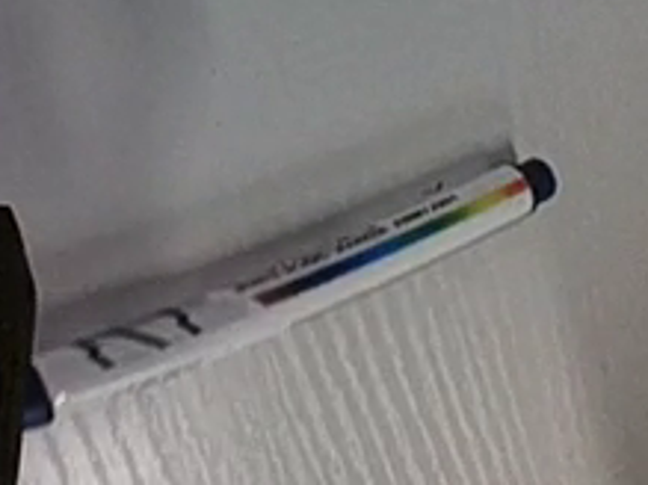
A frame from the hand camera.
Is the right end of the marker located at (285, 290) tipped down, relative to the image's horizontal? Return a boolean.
False

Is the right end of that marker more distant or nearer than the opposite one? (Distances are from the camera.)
More distant

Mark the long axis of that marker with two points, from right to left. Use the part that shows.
(546, 161) and (13, 398)

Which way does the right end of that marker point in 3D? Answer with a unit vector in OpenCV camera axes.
(0.84, -0.39, 0.38)

